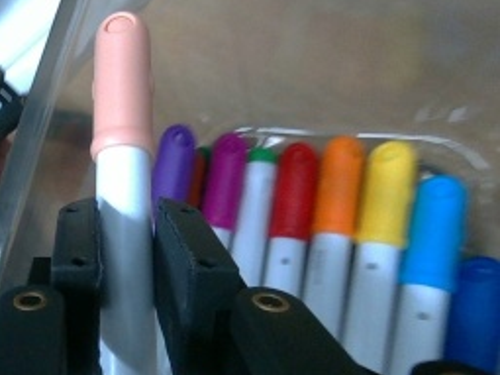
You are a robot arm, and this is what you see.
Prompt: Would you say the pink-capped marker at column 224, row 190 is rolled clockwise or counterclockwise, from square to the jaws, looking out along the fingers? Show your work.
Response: Ends: upper column 231, row 134; lower column 217, row 245
Axis, lower to upper (right, down, forward): [0.09, -0.96, 0.26]
Fingers: [-0.35, -0.24, 0.90]
Result: CW.

